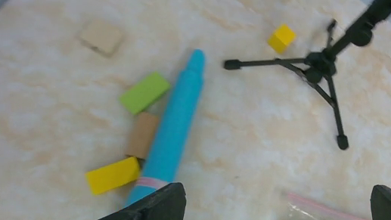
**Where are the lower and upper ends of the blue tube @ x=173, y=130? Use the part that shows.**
x=144, y=210 and x=202, y=51

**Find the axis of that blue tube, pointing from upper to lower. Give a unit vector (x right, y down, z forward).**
x=-0.30, y=0.85, z=-0.43

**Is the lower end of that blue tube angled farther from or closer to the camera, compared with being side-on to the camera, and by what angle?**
22° closer

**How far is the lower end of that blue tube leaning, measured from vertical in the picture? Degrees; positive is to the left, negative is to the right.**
20

